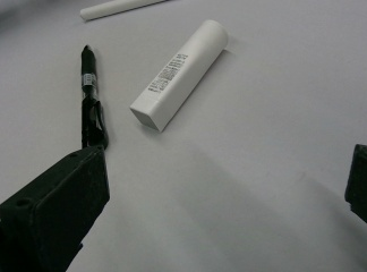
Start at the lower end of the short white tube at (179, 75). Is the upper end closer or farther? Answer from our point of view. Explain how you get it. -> Ends: upper (220, 25); lower (141, 122)
Axis, lower to upper (right, down, forward): x=0.56, y=-0.78, z=0.30
Result: farther
